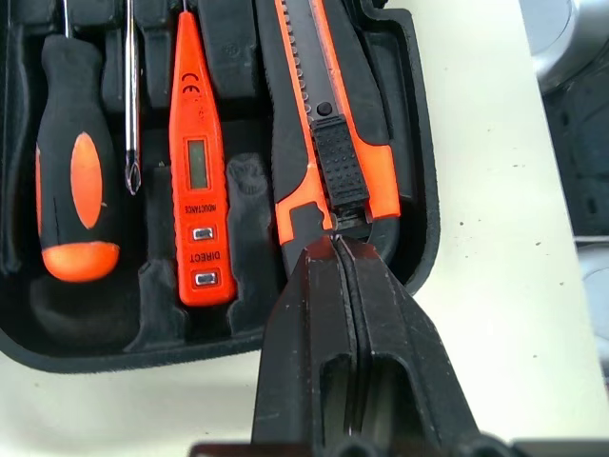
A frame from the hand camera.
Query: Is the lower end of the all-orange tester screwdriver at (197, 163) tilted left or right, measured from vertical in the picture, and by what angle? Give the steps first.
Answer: Ends: lower (208, 305); upper (186, 0)
Result: right by 4 degrees
